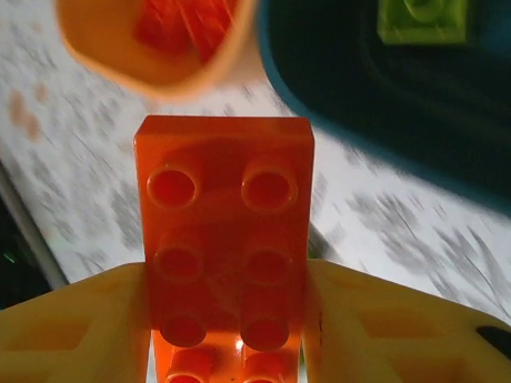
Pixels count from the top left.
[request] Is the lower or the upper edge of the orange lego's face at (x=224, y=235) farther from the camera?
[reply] Lower.
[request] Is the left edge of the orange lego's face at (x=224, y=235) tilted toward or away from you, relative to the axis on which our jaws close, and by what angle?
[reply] Away by 1 degree.
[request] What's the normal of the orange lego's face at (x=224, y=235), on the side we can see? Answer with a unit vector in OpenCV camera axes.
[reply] x=0.06, y=0.43, z=-0.90
